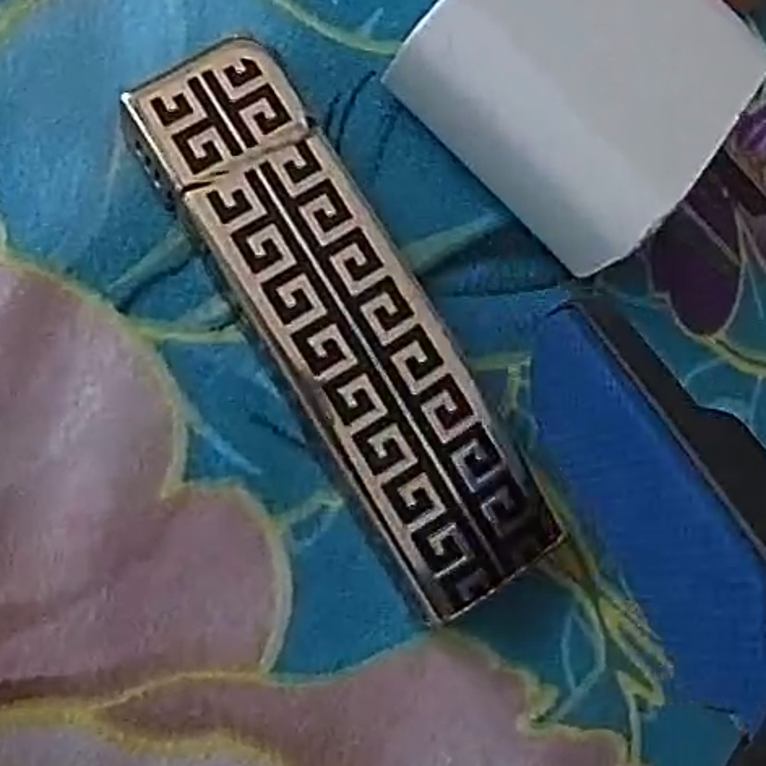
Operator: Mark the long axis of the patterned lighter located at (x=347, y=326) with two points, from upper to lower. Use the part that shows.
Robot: (x=192, y=55) and (x=497, y=596)
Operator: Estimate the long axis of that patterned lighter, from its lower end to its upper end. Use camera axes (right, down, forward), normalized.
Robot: [-0.49, -0.87, -0.07]
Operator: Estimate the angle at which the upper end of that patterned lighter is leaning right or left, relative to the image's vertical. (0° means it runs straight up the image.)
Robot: 29° left.
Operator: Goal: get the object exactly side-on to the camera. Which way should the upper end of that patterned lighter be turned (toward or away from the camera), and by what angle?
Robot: 0°.
